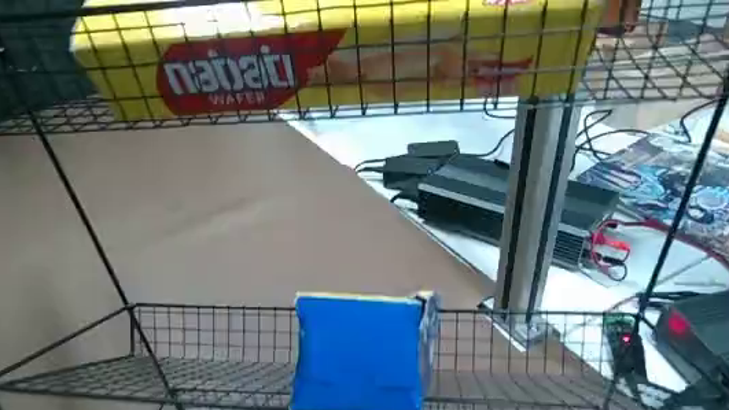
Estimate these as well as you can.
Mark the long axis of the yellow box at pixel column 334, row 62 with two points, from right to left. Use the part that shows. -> column 592, row 57 and column 76, row 69
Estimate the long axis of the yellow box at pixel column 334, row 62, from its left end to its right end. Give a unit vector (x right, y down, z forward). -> [0.99, 0.02, -0.10]
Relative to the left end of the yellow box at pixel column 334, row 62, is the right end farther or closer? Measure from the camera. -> closer
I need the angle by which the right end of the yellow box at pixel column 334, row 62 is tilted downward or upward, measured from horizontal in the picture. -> upward by 1°
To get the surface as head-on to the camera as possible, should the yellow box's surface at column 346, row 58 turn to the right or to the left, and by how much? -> turn it to the right by 6°
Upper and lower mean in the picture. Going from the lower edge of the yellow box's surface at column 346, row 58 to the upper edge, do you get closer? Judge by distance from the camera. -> yes
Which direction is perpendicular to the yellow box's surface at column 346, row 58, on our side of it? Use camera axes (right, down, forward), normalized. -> [-0.07, 0.71, -0.70]
